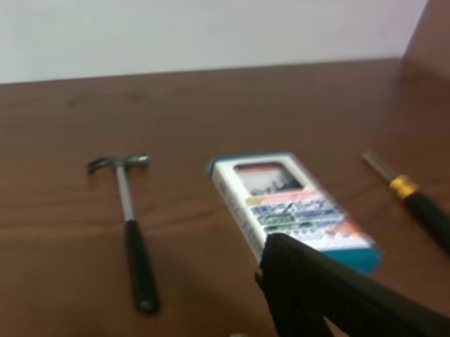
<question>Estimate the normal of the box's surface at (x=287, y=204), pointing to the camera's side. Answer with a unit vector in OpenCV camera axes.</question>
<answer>[0.12, -0.81, -0.58]</answer>
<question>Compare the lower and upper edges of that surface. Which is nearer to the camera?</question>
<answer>lower</answer>
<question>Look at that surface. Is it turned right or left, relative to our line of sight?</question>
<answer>right</answer>
